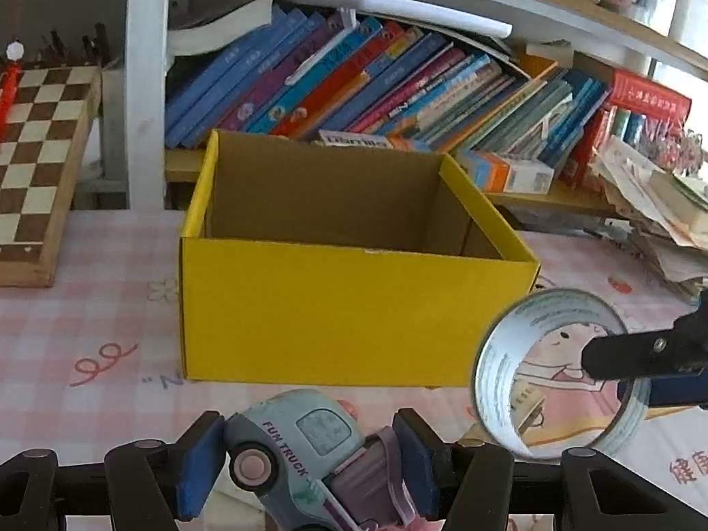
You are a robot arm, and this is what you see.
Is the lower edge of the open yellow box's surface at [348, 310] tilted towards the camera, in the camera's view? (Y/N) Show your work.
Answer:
Normal (right, down, forward): x=0.14, y=0.55, z=-0.83
Result: N
